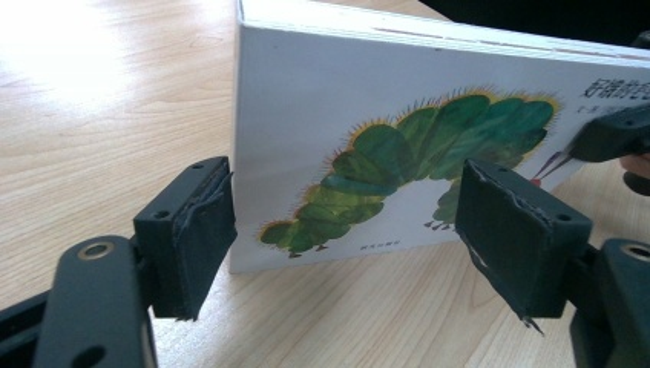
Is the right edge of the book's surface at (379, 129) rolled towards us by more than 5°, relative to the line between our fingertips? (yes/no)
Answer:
no
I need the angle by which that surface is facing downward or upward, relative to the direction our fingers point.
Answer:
37° down
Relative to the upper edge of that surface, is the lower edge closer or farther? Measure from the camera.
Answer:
farther
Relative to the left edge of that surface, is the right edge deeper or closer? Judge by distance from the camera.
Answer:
deeper
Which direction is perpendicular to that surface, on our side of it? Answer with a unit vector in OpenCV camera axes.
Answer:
[0.28, 0.78, -0.56]
